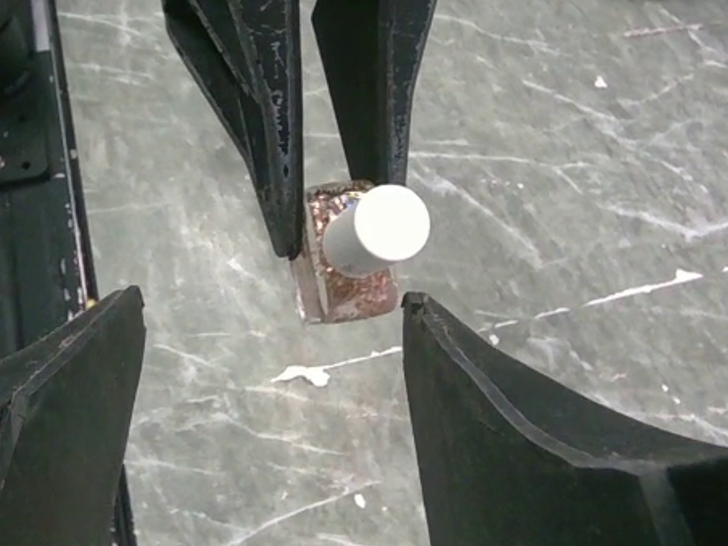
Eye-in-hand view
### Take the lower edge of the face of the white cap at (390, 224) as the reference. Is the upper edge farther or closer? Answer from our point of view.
Farther

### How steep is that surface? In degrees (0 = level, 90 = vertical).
13 deg

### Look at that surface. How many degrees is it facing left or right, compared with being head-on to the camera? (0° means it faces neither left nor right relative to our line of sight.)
Right by 16 deg

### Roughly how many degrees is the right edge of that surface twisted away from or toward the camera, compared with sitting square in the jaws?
Away from the camera by 8 deg

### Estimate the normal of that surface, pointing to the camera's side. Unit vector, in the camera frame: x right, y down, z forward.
(0.24, -0.15, -0.96)

